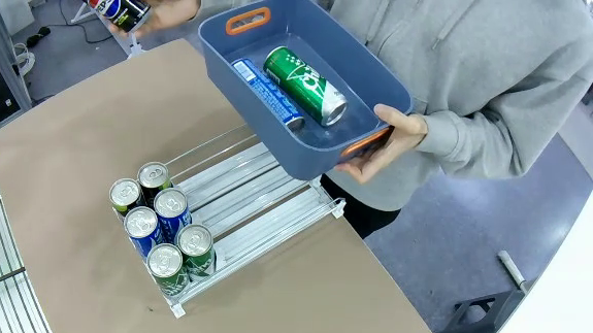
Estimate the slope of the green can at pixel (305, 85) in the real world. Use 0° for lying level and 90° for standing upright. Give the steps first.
Ends: left (268, 55); right (341, 117)
Axis, right to left (right, down, forward): [-0.70, -0.68, 0.21]
Up: [0.17, -0.56, -0.81]
Result: 5 deg
